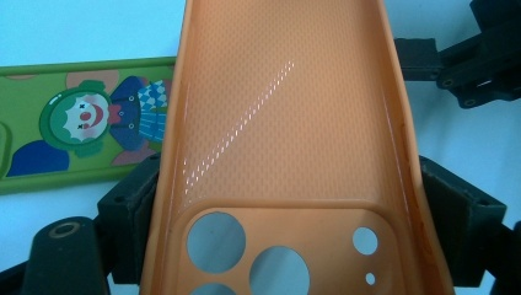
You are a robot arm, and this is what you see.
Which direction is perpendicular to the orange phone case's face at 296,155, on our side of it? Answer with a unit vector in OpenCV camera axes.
[0.04, -0.38, -0.93]
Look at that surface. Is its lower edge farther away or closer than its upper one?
Closer
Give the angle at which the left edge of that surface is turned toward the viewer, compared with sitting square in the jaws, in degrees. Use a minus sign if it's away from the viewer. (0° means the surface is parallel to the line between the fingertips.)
2
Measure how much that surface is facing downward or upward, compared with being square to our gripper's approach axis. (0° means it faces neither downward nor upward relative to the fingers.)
40 degrees up
